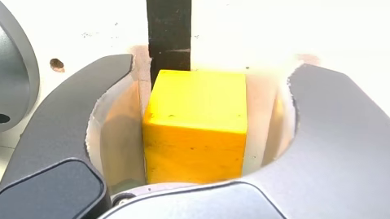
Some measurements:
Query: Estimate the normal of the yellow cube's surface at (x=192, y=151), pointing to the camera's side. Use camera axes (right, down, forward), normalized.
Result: (-0.08, 0.55, -0.83)
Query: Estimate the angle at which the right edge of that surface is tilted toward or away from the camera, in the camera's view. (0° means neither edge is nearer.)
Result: toward by 7°
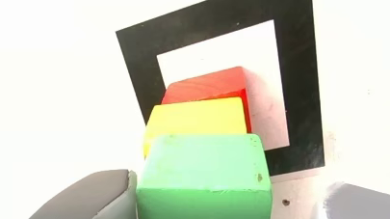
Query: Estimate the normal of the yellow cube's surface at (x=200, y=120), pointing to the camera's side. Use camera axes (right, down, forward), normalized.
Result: (-0.12, -0.91, -0.39)
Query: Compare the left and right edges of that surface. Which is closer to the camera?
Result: right
